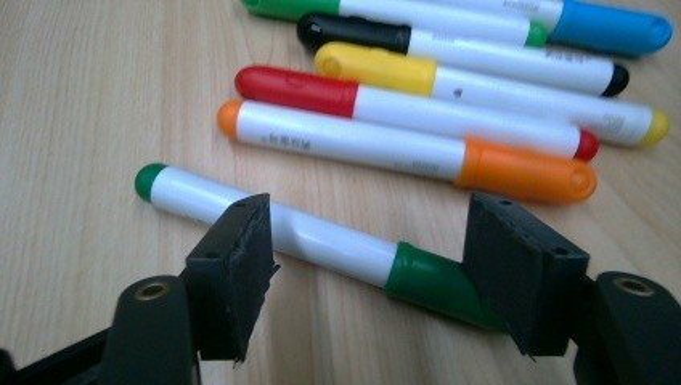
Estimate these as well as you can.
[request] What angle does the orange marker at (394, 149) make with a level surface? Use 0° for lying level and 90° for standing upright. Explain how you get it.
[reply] Ends: right (594, 189); left (217, 114)
Axis, left to right (right, down, forward): x=0.98, y=0.20, z=-0.07
Up: x=0.03, y=-0.39, z=-0.92
Result: 1 degree.
